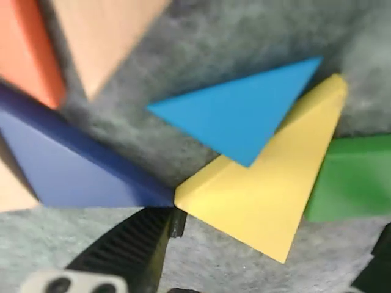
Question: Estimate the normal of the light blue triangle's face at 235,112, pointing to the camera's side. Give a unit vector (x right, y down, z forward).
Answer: (-0.10, 0.44, -0.89)

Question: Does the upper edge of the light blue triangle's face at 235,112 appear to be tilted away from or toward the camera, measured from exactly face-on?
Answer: toward

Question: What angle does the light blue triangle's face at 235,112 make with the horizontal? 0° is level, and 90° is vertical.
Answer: 14 deg

